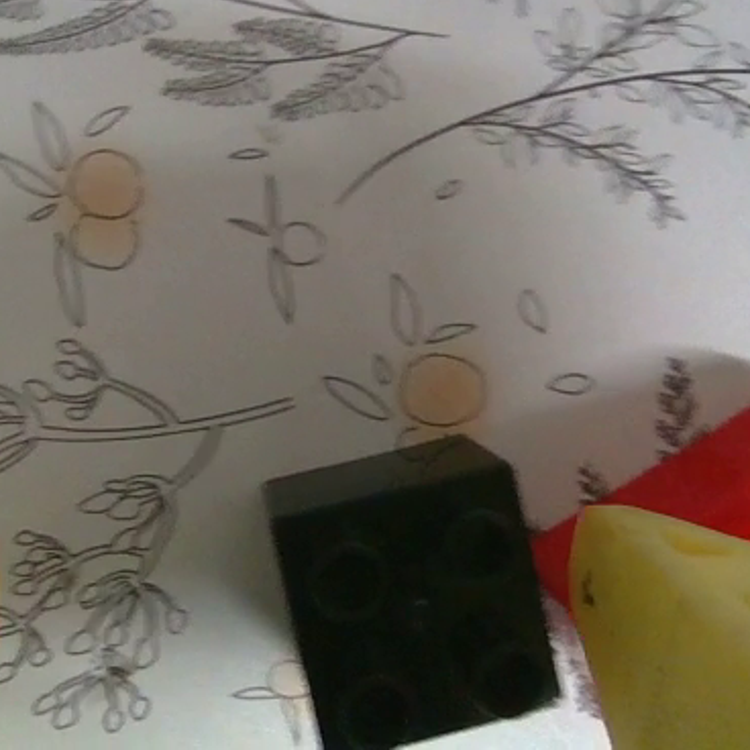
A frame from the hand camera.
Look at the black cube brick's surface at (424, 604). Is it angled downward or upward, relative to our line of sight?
Down
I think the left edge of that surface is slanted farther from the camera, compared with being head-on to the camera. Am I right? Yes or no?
No
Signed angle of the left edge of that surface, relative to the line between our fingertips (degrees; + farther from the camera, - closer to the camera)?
-4
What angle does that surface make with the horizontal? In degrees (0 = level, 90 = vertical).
2 degrees
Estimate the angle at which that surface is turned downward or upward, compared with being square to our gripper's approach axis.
Up by 29 degrees
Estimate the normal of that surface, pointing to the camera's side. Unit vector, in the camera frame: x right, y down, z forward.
[0.20, 0.09, -0.98]
